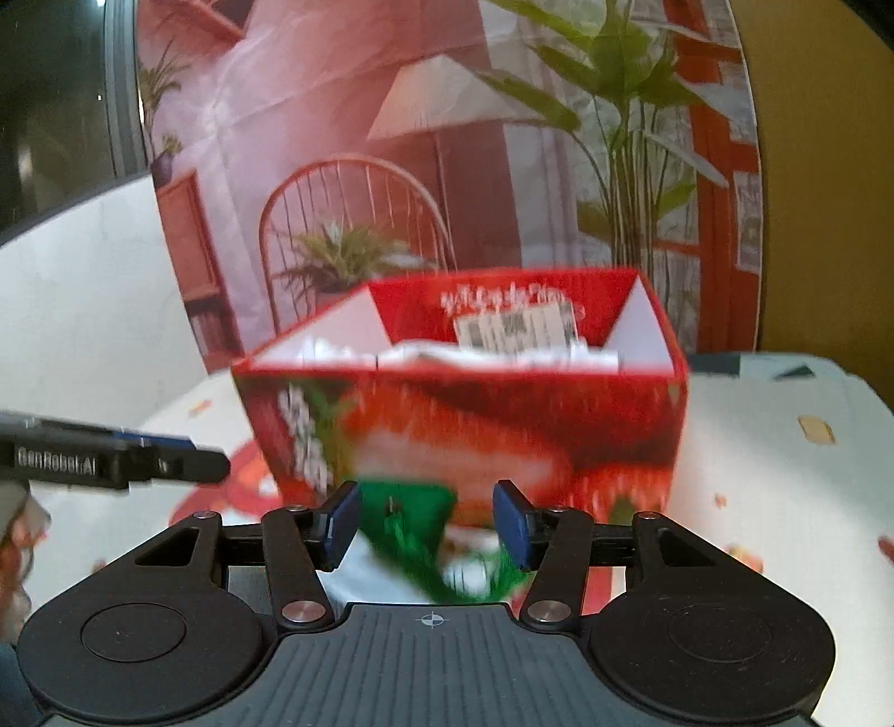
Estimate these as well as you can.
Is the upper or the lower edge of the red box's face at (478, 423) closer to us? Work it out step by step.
Normal (right, down, forward): x=-0.33, y=0.42, z=-0.84
Result: Upper
